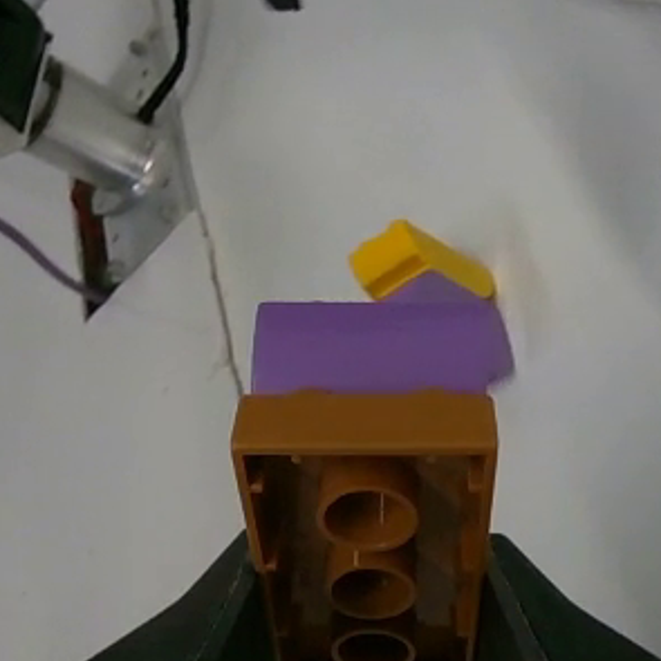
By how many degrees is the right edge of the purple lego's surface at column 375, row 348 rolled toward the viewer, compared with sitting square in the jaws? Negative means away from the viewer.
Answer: 2
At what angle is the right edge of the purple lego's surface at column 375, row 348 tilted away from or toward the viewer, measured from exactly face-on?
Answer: 3 degrees toward
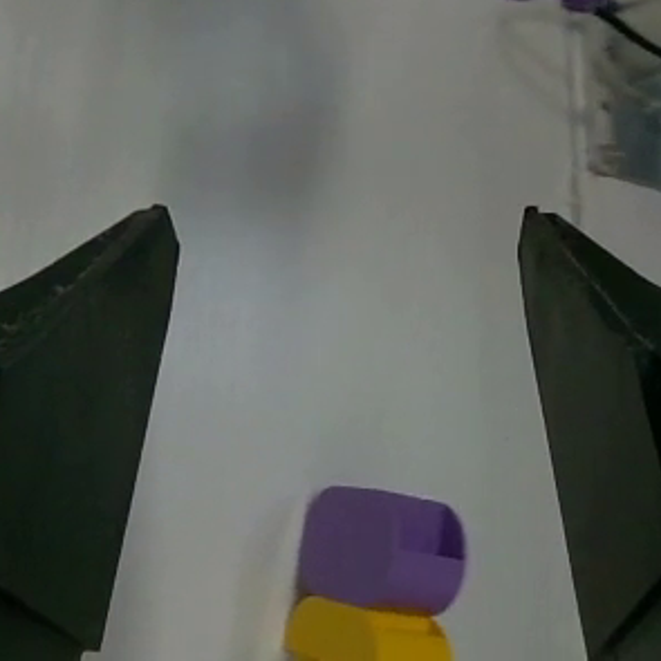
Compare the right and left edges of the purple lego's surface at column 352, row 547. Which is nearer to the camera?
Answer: right
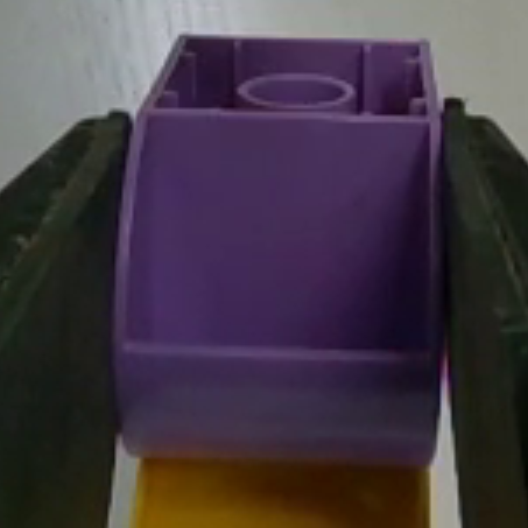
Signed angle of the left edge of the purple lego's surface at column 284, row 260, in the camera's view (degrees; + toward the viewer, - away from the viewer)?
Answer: -4
